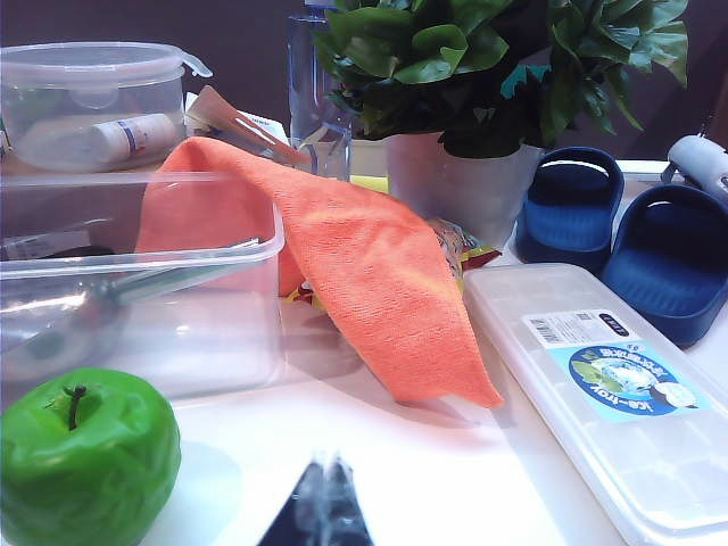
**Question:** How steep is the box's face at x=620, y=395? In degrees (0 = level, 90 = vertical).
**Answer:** 4 deg

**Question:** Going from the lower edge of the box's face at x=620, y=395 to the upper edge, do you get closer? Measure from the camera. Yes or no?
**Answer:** No

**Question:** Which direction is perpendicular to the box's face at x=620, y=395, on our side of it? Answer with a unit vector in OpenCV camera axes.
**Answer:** x=-0.04, y=-0.87, z=-0.49

